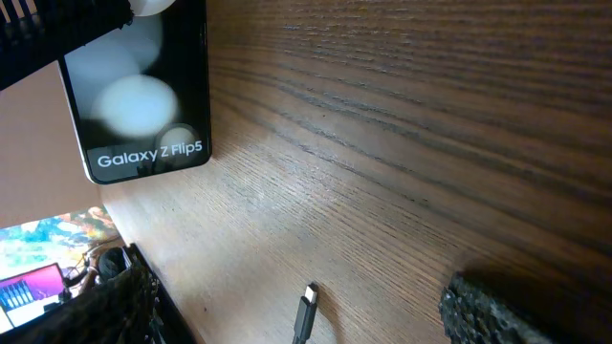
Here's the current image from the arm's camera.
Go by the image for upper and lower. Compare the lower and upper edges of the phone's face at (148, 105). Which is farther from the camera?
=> lower
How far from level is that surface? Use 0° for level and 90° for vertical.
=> 76°
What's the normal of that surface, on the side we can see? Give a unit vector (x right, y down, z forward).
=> x=0.46, y=0.44, z=-0.77
